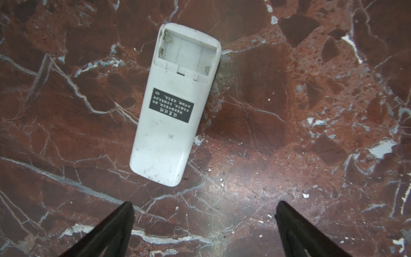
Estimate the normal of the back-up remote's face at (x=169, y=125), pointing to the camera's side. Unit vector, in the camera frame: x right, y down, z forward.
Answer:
x=-0.06, y=0.21, z=-0.98
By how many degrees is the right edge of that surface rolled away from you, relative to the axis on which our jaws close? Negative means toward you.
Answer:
-4
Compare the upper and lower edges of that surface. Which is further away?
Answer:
Lower.
